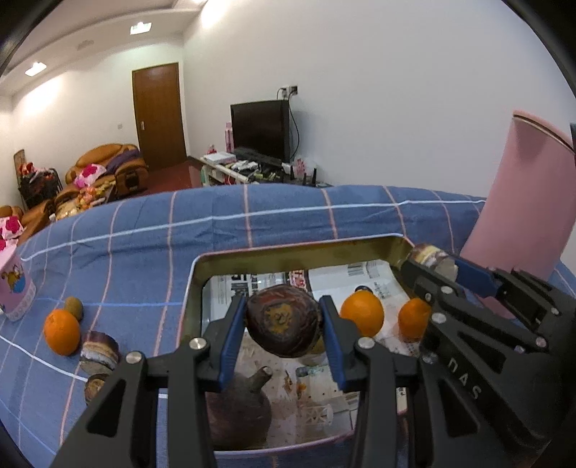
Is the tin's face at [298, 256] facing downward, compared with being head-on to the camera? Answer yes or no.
yes
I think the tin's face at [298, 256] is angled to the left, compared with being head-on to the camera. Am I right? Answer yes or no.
no
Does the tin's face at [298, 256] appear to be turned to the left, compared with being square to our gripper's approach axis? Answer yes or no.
no
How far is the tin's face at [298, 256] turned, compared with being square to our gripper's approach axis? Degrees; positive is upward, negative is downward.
-26
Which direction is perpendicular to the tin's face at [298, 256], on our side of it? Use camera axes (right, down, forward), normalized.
[0.19, 0.61, -0.77]
